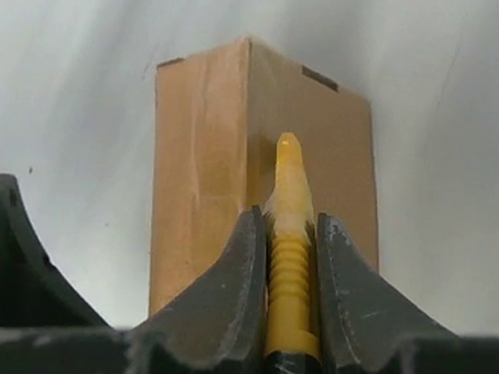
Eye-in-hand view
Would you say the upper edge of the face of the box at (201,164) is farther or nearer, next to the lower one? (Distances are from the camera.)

farther

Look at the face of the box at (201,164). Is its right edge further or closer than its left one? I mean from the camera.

closer

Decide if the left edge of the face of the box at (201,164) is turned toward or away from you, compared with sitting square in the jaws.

away from me

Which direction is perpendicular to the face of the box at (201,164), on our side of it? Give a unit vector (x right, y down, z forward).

x=-0.65, y=-0.12, z=-0.75

